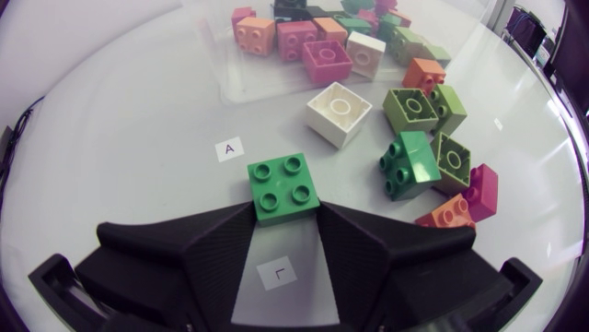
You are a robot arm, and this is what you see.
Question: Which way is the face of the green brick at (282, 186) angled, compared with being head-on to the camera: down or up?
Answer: up

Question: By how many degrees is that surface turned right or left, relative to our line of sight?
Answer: 0°

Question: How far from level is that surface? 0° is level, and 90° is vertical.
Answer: 3°

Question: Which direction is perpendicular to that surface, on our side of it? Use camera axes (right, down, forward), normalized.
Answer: (0.04, -0.40, -0.92)

